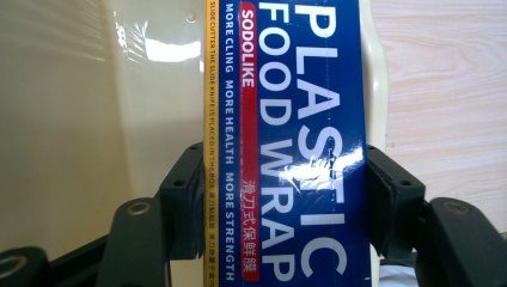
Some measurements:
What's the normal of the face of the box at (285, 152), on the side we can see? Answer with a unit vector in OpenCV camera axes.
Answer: [0.07, -0.08, -0.99]
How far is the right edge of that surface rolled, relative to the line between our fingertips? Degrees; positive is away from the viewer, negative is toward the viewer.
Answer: 4
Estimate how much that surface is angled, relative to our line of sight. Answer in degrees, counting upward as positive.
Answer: 2
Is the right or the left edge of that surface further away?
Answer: Right
